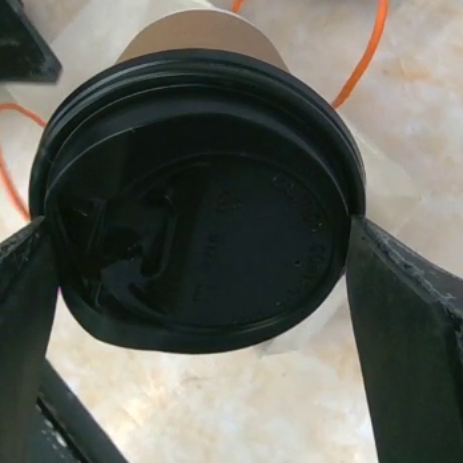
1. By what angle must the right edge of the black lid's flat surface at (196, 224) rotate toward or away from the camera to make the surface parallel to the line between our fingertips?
turn it 3 degrees toward the camera
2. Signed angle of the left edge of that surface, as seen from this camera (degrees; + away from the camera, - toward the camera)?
-2
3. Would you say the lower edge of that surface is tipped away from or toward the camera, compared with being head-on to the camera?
away
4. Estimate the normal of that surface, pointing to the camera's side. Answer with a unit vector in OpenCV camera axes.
[0.08, 0.55, -0.83]
